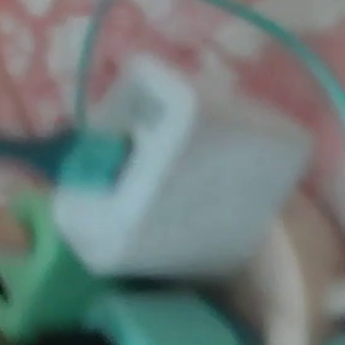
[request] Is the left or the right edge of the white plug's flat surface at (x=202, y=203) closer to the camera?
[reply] the left edge
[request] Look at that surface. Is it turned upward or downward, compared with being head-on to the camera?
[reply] down
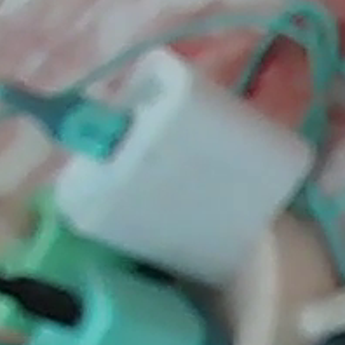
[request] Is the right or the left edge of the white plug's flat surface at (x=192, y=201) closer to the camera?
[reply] the left edge
